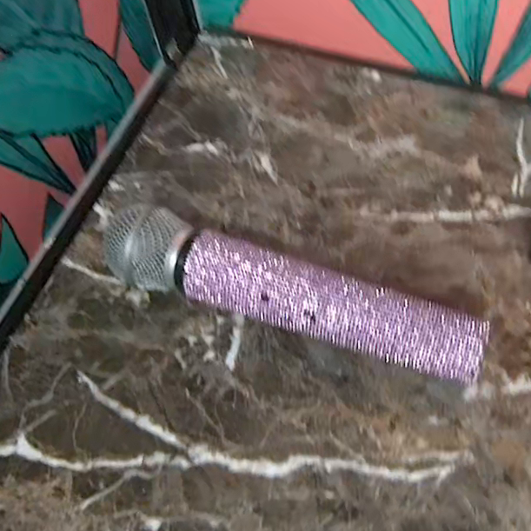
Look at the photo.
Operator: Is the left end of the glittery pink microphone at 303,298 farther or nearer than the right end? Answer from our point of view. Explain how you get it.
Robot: Ends: left 105,232; right 484,358
Axis, right to left (right, down, forward): x=-0.92, y=-0.29, z=0.26
Result: farther
